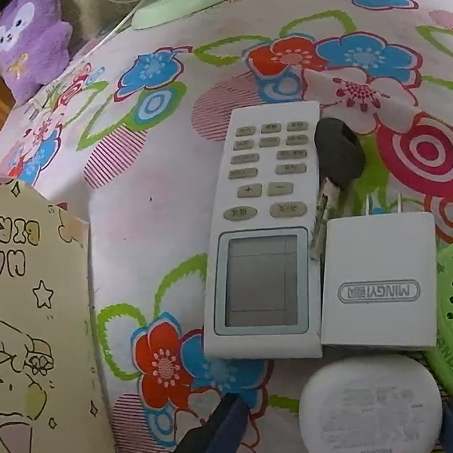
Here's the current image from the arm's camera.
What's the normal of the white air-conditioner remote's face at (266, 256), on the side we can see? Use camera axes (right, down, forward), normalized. x=-0.34, y=-0.40, z=-0.85
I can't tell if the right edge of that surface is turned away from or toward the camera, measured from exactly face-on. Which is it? toward the camera
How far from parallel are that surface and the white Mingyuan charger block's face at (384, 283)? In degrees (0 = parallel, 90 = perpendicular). 14°
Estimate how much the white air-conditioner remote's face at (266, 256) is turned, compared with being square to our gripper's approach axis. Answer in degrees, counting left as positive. 1
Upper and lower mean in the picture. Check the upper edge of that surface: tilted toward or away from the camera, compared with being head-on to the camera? away from the camera
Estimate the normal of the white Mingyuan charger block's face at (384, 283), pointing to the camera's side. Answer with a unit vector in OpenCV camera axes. x=-0.55, y=-0.38, z=-0.74
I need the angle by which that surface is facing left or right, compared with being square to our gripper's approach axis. left by 15°
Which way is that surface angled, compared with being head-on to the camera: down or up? up
